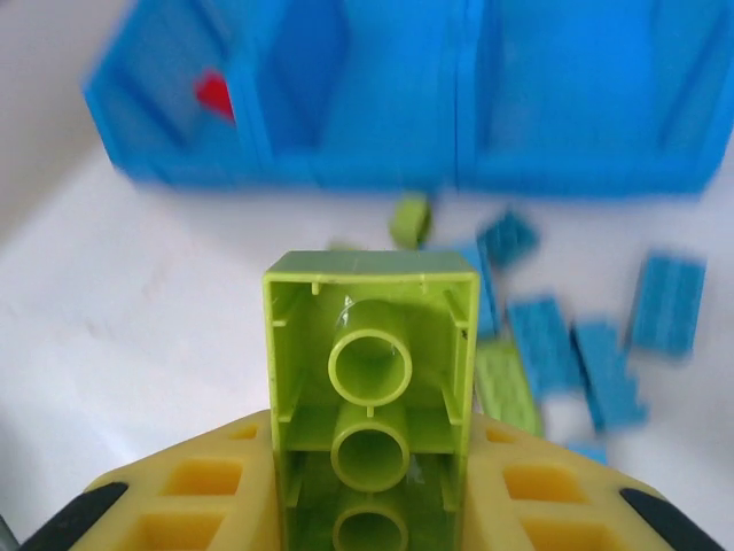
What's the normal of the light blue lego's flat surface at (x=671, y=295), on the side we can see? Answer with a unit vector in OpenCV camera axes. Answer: (-0.28, -0.43, -0.86)
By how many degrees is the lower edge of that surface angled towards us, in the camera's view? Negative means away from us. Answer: 24
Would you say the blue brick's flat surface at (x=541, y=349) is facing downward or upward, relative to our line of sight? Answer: Up
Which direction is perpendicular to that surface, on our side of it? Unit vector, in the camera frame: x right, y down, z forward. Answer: (-0.23, -0.43, -0.87)
